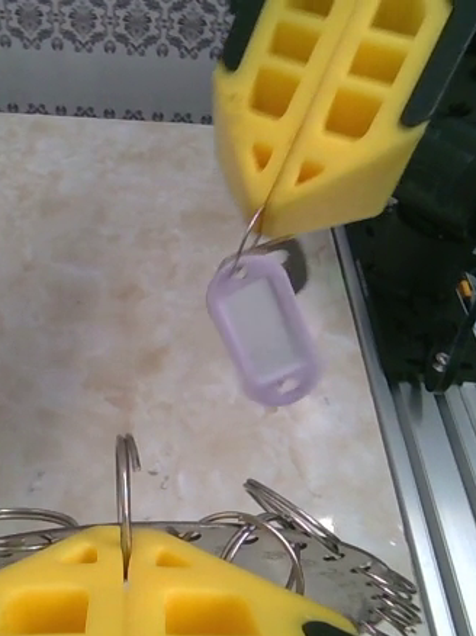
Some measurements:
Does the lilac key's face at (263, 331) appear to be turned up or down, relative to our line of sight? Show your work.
Normal (right, down, forward): x=0.10, y=0.29, z=-0.95
Result: down
